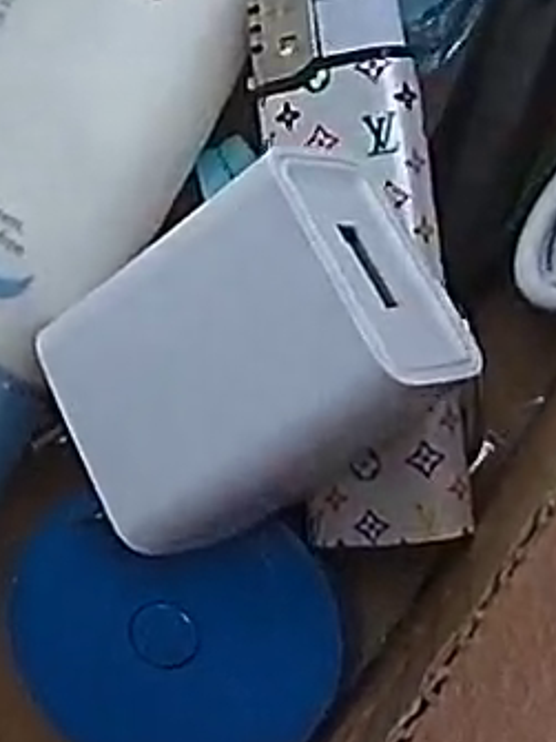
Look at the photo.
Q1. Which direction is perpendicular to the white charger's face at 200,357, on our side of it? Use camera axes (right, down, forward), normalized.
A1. [-0.52, 0.11, -0.84]

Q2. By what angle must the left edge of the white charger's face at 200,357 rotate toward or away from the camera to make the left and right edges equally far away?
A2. turn it 35 degrees toward the camera

